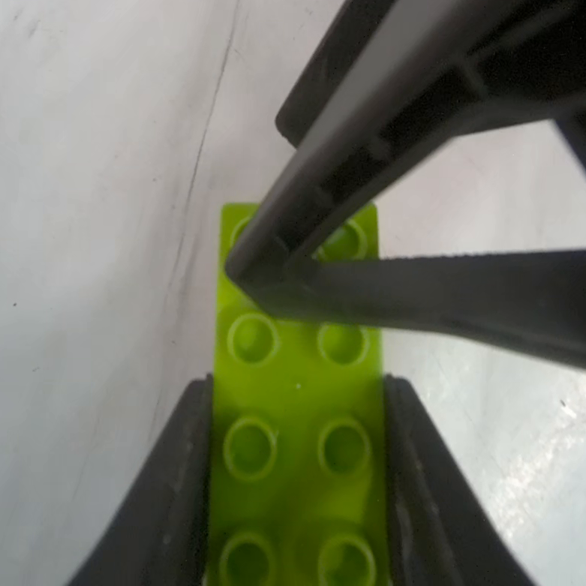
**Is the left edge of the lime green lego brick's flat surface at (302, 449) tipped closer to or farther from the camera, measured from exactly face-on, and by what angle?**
3 deg closer.

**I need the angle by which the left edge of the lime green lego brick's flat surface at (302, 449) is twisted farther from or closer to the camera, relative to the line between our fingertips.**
3 deg closer.

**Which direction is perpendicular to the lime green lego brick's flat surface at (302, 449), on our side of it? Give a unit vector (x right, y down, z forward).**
(0.04, -0.06, -1.00)

